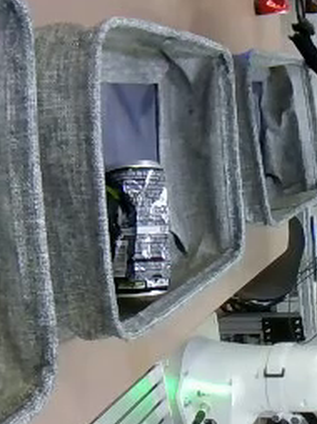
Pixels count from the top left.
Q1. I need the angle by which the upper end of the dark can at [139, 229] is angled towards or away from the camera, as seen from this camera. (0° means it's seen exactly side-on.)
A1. 0°

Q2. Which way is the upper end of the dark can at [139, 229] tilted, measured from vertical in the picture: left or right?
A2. left

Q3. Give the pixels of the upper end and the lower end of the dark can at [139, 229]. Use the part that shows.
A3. [130, 163] and [149, 295]

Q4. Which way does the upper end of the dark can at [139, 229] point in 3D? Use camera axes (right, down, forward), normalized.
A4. x=-0.15, y=-0.99, z=0.03

